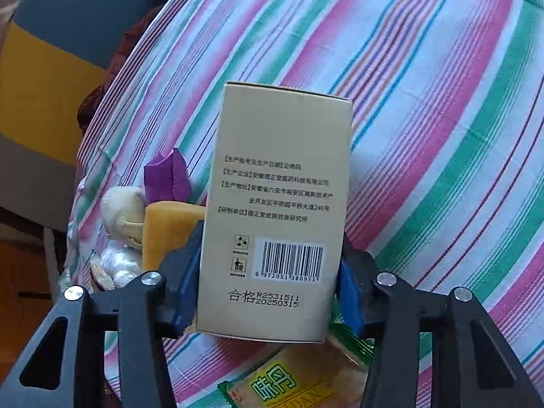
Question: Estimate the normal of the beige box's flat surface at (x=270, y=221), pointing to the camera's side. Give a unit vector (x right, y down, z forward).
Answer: [-0.02, -0.03, -1.00]

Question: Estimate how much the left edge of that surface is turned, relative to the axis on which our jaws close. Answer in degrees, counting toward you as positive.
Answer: -2

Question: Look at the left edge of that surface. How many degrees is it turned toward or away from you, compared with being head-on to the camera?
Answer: away by 1 degree

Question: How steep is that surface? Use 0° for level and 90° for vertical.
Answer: 35 degrees

